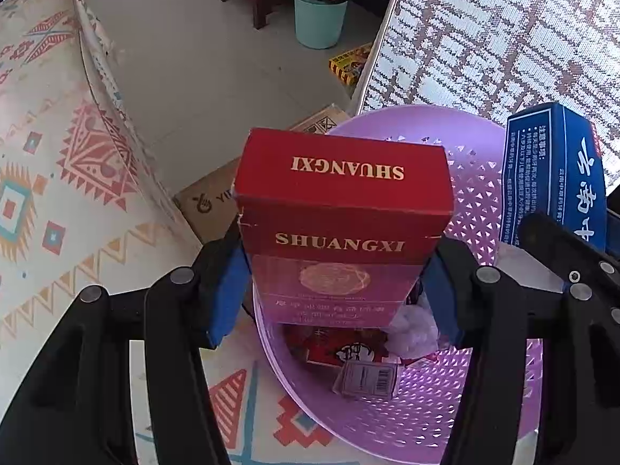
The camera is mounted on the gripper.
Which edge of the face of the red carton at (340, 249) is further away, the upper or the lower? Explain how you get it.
Normal (right, down, forward): (-0.08, 0.83, -0.55)
Result: the lower edge
